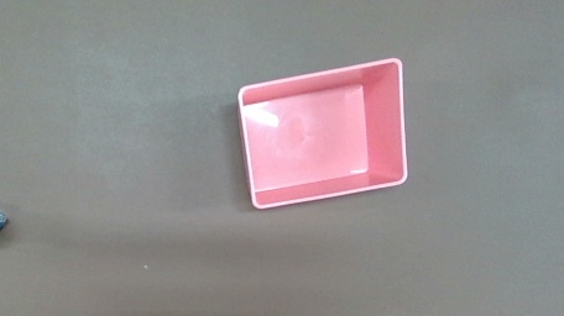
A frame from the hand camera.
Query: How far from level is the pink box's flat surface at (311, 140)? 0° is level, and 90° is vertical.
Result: 1°
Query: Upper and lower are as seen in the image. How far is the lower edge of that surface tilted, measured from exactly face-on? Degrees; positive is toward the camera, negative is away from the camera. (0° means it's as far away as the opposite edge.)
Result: 0
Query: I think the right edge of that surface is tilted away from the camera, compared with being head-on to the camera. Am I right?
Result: Yep
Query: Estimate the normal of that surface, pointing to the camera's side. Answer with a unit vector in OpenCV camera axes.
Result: x=0.21, y=0.02, z=-0.98
